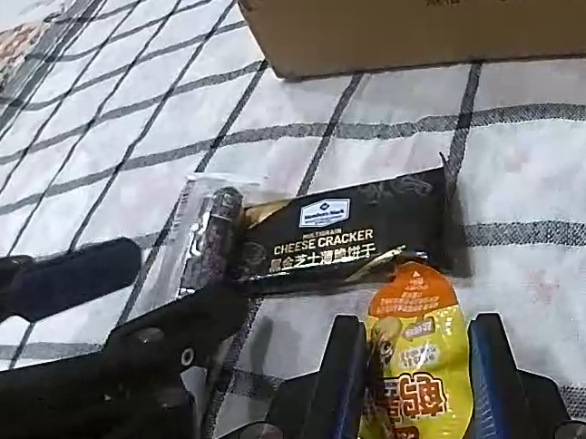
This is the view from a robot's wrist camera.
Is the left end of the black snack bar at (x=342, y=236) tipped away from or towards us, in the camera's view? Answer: away from us
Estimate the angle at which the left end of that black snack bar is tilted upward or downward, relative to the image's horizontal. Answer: downward by 12 deg
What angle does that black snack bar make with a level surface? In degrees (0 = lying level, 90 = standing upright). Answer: 4 deg
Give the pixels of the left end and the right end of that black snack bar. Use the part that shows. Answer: (x=228, y=260) and (x=455, y=210)
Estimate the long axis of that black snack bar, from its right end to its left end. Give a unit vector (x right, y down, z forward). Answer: x=-0.87, y=0.21, z=0.44
